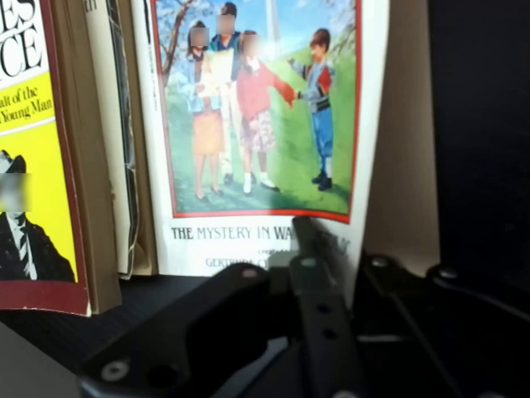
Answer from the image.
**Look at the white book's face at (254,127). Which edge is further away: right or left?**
left

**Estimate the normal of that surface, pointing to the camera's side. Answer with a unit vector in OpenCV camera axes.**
(-0.34, 0.12, -0.93)

